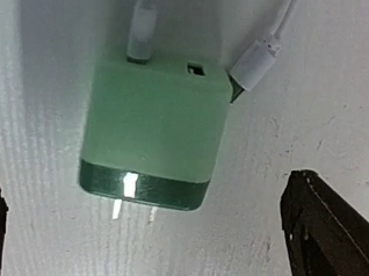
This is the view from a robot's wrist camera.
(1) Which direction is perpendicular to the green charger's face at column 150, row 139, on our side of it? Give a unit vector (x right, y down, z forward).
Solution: [0.03, 0.44, -0.90]
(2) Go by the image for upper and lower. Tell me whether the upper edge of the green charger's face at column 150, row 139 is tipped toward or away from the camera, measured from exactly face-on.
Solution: Toward the camera
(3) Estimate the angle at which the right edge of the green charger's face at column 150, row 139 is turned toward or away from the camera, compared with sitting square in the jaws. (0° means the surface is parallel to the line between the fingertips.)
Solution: 4° toward the camera
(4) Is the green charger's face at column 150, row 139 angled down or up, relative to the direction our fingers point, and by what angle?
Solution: 20° up
